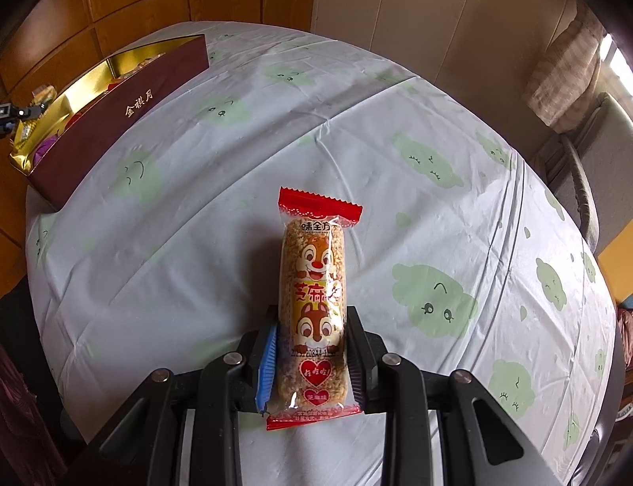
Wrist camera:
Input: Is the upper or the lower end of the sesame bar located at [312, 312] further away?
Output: Upper
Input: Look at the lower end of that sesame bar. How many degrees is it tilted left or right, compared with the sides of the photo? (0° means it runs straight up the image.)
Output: Left by 2 degrees
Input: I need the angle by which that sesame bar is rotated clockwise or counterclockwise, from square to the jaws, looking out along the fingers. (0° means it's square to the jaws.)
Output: Clockwise by 2 degrees
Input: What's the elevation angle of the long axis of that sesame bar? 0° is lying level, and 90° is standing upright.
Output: 4 degrees
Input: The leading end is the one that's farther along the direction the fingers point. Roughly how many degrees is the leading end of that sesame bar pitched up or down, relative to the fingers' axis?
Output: Up by 54 degrees
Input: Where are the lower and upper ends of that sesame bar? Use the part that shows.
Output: [308, 433] and [316, 189]
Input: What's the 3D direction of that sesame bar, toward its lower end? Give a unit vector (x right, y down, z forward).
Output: (-0.02, 0.92, -0.39)
